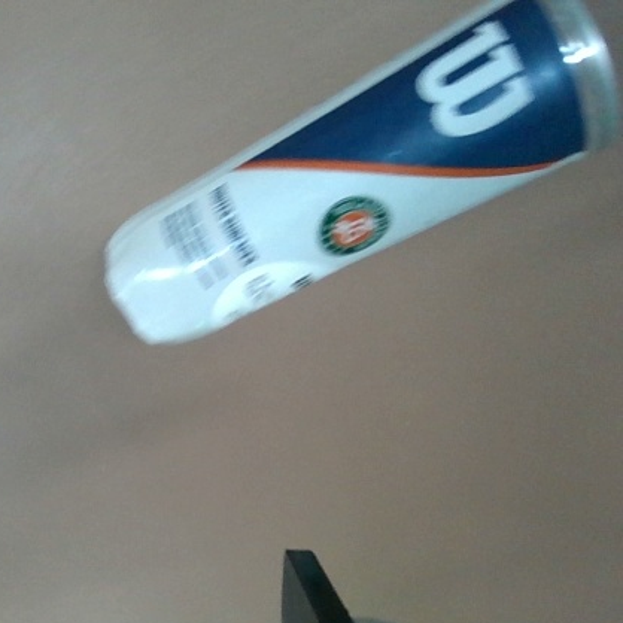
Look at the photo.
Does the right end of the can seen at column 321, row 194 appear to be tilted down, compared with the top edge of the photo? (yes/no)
No
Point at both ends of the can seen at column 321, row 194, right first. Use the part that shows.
column 604, row 41 and column 115, row 305
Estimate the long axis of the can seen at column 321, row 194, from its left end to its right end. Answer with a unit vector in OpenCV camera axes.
(0.90, -0.41, -0.18)
